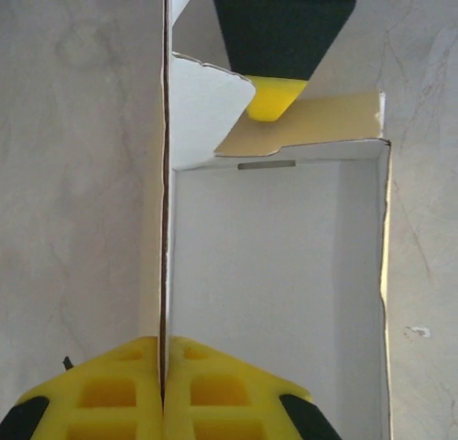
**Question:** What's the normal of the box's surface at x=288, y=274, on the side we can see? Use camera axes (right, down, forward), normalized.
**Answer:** [-0.21, -0.12, -0.97]

